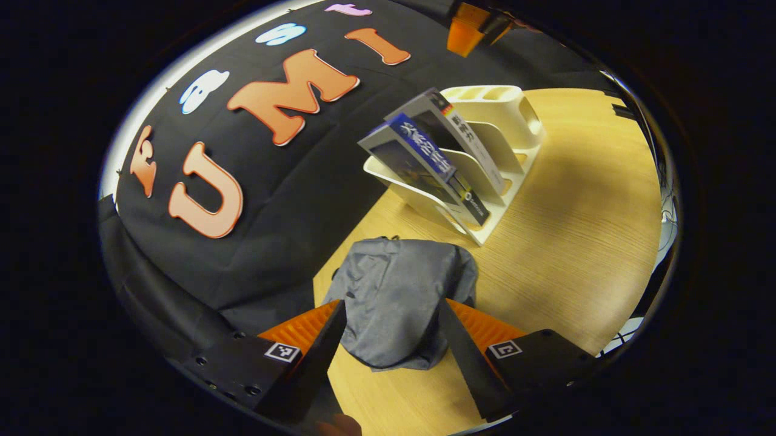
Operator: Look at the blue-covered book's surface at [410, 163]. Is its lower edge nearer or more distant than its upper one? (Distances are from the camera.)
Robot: More distant
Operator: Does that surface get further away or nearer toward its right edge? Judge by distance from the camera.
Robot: Nearer
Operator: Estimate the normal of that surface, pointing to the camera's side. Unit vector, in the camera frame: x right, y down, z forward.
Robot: (-0.67, 0.74, -0.08)
